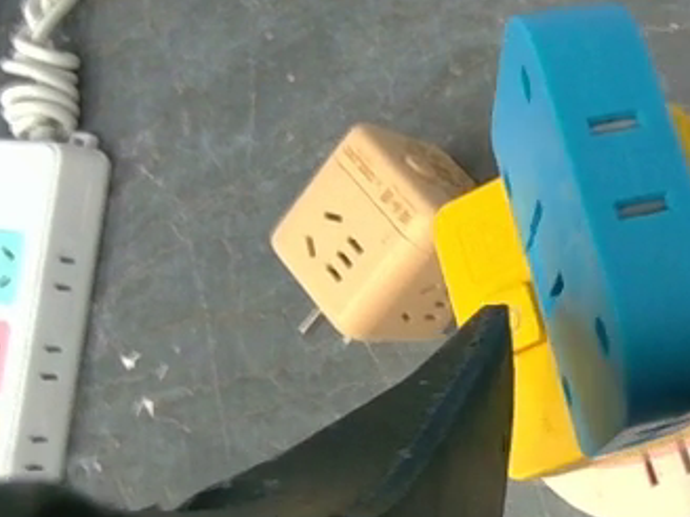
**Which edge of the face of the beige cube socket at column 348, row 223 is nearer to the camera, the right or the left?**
the right edge

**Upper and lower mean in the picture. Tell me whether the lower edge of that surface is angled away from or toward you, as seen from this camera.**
toward me

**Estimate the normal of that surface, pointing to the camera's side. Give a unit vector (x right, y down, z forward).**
x=-0.66, y=-0.09, z=-0.74

